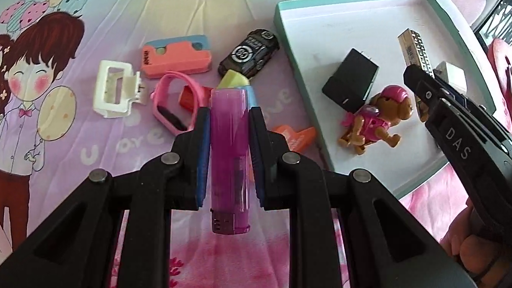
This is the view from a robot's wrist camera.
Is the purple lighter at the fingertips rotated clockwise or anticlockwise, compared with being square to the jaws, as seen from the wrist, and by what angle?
0 degrees

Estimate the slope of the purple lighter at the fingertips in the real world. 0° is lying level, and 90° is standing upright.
22 degrees

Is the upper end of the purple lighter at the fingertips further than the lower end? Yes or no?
no

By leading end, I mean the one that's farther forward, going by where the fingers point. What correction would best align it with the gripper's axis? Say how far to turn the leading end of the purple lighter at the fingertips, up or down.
turn it 63 degrees down

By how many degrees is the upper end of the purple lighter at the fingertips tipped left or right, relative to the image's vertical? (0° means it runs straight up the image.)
0 degrees

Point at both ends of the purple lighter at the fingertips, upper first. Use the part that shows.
(230, 88) and (229, 234)

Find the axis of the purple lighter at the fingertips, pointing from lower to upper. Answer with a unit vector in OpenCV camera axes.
[0.00, -0.98, -0.18]

